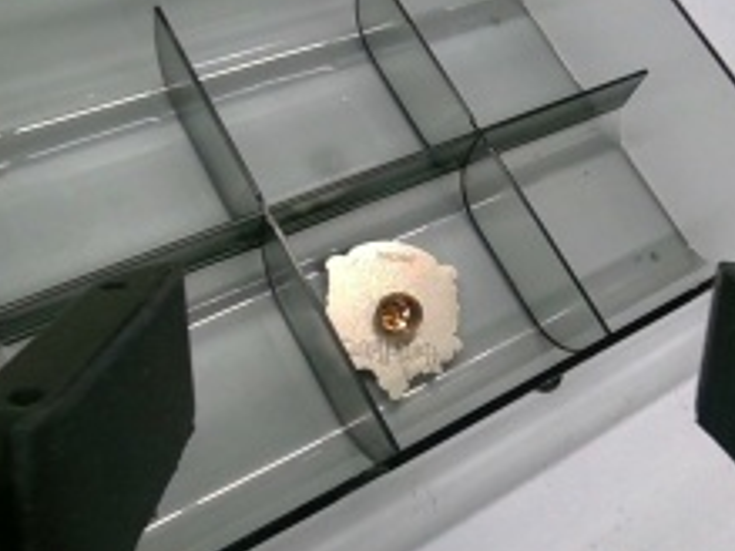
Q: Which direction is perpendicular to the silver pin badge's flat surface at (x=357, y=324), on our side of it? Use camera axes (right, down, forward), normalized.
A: [0.21, -0.36, -0.91]
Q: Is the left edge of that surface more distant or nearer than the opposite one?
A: Nearer
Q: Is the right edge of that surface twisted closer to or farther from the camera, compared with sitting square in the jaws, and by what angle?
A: Farther from the camera by 14°
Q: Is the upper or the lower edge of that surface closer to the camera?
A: The lower edge
